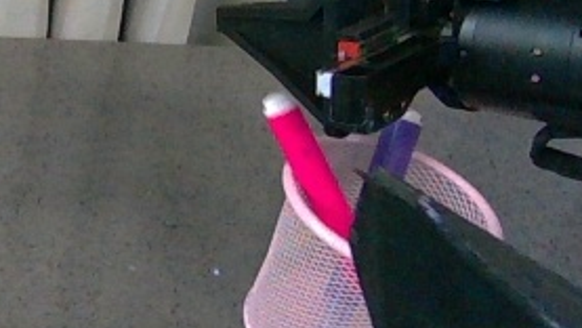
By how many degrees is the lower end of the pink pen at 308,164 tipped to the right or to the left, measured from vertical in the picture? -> Right by 27°.
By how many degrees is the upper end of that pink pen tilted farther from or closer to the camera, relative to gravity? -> Closer by 3°.
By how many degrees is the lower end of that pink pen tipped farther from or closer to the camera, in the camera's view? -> Farther by 30°.
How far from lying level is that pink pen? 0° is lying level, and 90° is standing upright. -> 53°.
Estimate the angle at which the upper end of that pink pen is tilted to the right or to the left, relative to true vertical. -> Left by 37°.
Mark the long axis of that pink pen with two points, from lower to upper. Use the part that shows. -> 345,238 and 273,93
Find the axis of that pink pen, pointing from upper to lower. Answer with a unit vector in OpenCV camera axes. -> [0.36, 0.80, 0.48]
